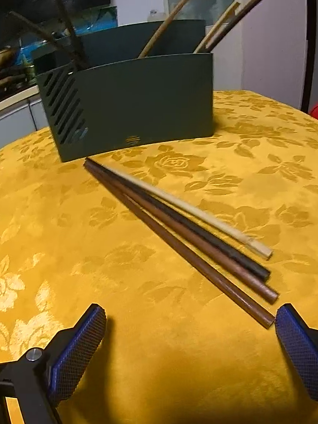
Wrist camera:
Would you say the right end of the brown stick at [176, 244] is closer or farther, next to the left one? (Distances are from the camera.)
Closer.
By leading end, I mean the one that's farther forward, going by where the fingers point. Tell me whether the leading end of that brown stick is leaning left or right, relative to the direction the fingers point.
Left.
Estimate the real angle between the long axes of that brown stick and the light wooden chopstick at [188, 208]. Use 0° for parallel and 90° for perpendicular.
7 degrees.
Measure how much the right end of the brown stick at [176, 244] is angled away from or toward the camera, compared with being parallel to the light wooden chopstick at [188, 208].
Toward by 4 degrees.
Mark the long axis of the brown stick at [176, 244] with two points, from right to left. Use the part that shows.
[271, 324] and [83, 163]
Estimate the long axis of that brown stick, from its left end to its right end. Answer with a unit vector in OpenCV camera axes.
x=0.58, y=0.46, z=-0.67
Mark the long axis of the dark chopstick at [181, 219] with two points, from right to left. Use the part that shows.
[268, 277] and [93, 162]
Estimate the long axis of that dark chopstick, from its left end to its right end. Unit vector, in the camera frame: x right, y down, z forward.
x=0.62, y=0.42, z=-0.66
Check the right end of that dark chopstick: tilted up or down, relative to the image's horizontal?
Down.
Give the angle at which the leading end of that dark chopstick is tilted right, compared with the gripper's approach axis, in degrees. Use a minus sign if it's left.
-48
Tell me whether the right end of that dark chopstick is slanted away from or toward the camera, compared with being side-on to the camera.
Toward.
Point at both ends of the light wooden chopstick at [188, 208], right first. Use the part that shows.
[271, 254] and [102, 165]
